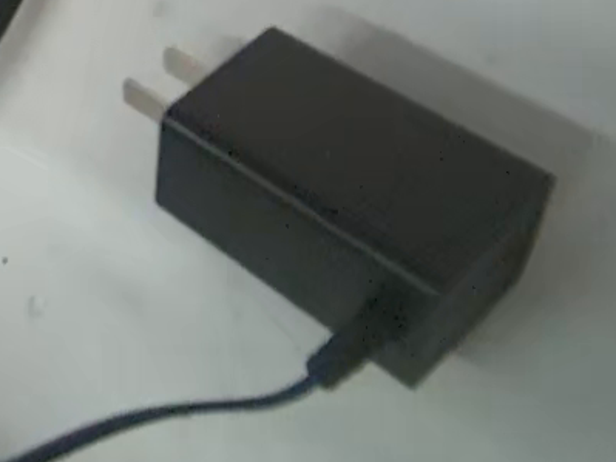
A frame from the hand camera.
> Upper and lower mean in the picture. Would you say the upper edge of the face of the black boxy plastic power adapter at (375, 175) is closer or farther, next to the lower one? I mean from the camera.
farther
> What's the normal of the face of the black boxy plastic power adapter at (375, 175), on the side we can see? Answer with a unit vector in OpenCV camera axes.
x=0.08, y=-0.58, z=-0.81
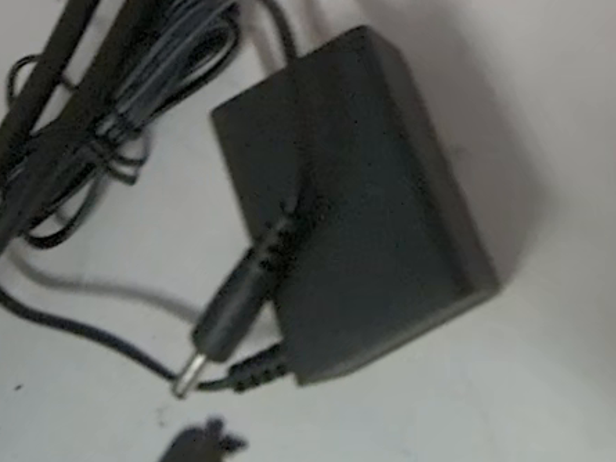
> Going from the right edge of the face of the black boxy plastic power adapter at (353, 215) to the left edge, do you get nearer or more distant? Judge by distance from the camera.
more distant
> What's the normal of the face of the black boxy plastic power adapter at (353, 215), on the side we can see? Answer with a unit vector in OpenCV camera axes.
x=-0.38, y=-0.05, z=-0.92
